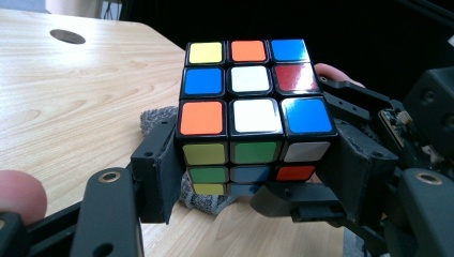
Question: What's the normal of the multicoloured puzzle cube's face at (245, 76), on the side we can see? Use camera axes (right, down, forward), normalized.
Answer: x=-0.04, y=-0.53, z=-0.85

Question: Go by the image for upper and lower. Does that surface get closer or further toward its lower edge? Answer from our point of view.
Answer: closer

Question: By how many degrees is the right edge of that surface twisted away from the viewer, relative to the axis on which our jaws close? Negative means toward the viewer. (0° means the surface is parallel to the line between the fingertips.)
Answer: -2

